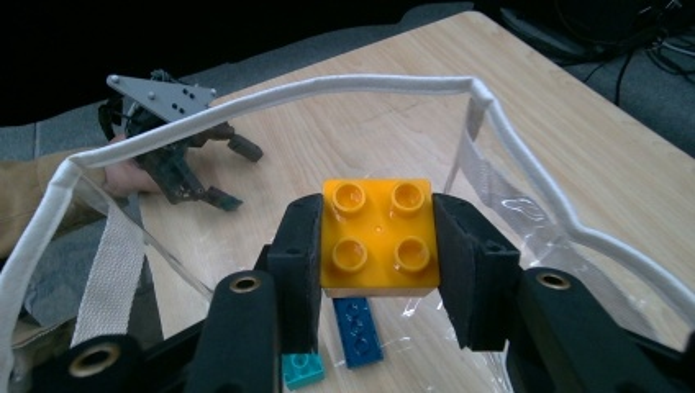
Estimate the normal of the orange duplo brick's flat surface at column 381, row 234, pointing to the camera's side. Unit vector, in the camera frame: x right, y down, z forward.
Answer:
x=-0.02, y=-0.36, z=-0.93
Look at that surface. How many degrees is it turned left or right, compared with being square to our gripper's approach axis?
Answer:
left by 2 deg
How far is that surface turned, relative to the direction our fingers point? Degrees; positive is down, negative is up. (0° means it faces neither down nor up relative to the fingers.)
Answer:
-39
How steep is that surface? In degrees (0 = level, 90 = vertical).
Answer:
14 deg
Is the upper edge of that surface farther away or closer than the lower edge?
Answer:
farther away
